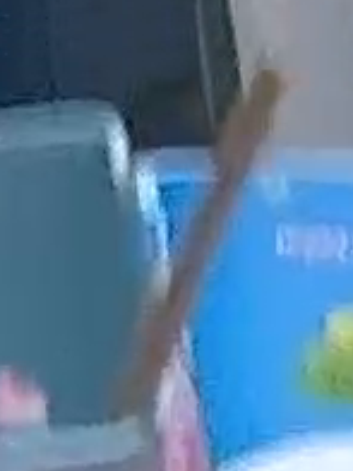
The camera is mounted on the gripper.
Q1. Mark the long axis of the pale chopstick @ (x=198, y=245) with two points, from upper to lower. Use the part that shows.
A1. (x=270, y=66) and (x=120, y=424)

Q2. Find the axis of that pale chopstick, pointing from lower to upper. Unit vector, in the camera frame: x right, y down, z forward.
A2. (0.36, -0.80, -0.47)

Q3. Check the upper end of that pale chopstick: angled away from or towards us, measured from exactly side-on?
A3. Towards.

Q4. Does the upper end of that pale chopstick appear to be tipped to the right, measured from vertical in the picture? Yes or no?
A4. Yes.

